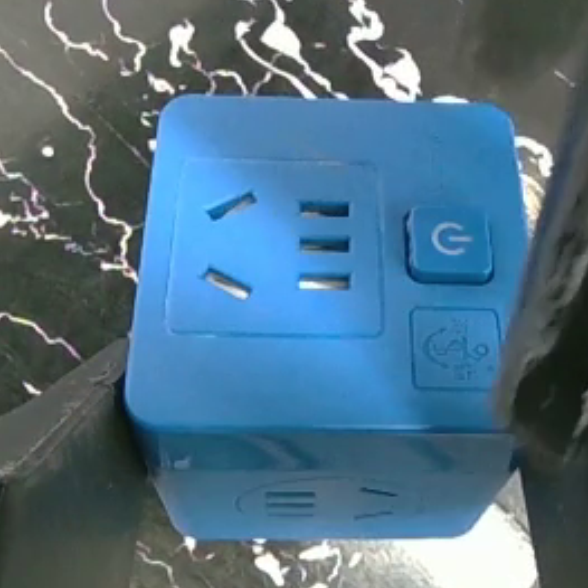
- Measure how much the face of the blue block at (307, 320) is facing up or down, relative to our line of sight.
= up by 27 degrees
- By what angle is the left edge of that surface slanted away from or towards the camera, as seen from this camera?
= towards by 1 degree
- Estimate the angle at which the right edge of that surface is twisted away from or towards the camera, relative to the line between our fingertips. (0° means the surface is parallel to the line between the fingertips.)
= away by 3 degrees
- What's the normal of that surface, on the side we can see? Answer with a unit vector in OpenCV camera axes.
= (0.00, -0.48, -0.88)
